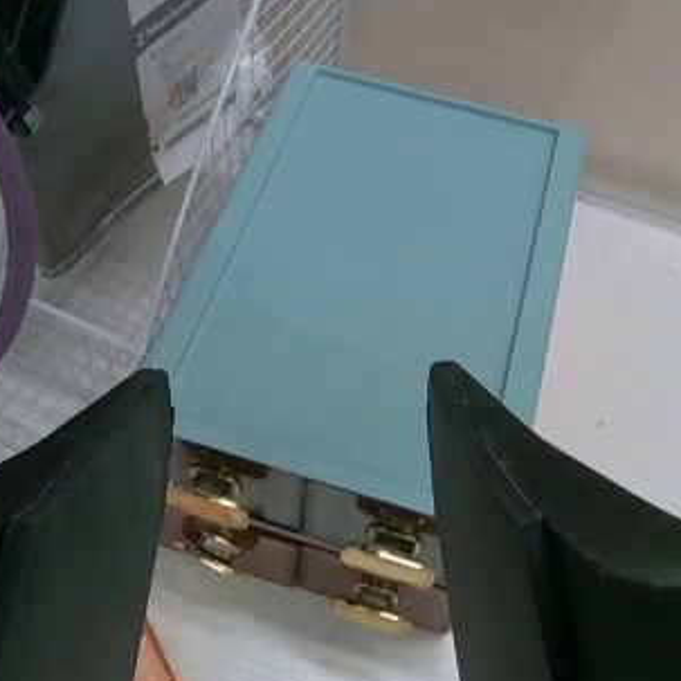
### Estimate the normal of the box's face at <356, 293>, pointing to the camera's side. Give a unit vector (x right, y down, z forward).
(0.07, -0.52, -0.85)

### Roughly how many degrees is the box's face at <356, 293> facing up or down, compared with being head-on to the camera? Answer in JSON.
{"direction": "up", "degrees": 35}

